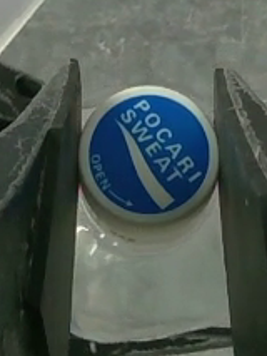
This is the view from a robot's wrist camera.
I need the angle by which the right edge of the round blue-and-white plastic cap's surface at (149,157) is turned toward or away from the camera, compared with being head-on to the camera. 2° away.
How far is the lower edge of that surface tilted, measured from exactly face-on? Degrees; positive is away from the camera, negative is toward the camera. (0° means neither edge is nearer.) -13
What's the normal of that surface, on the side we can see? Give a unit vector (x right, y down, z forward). x=0.02, y=-0.19, z=-0.98
